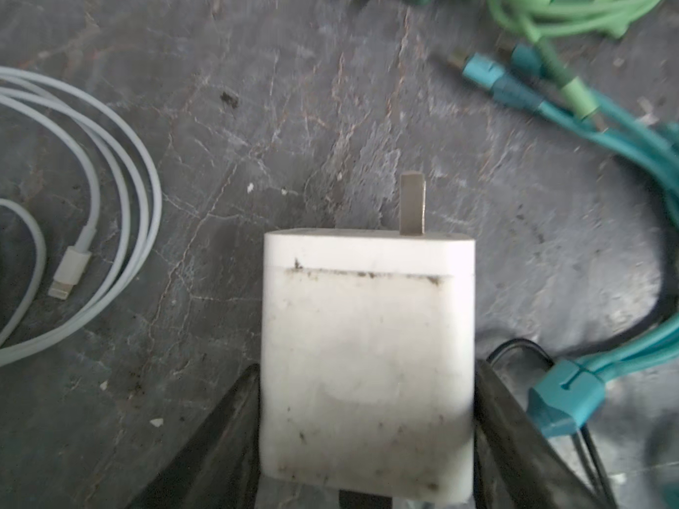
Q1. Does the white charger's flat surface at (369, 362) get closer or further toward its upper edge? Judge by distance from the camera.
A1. closer

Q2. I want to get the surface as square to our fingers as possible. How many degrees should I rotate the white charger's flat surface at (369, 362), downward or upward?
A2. turn it down by 30 degrees

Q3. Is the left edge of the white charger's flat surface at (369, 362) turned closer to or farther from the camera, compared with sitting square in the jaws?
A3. farther

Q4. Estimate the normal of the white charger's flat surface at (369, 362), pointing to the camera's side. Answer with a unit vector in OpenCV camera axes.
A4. (-0.21, 0.10, -0.97)

